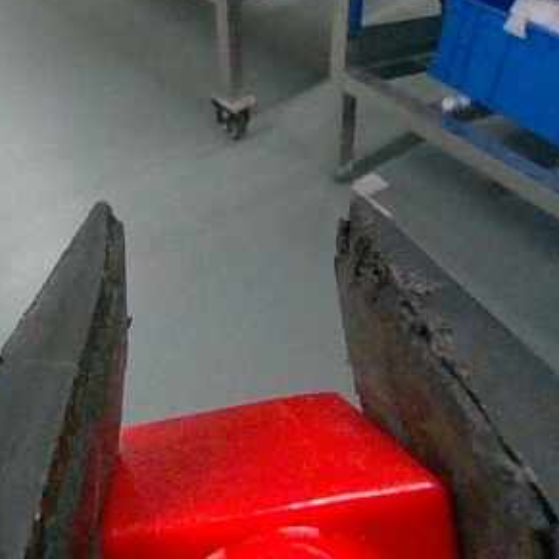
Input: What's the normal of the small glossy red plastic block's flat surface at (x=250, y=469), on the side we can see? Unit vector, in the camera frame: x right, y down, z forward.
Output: [-0.14, -0.92, -0.37]
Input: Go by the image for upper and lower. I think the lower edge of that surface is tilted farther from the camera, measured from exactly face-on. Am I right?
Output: No
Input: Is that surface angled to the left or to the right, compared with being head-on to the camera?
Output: Left
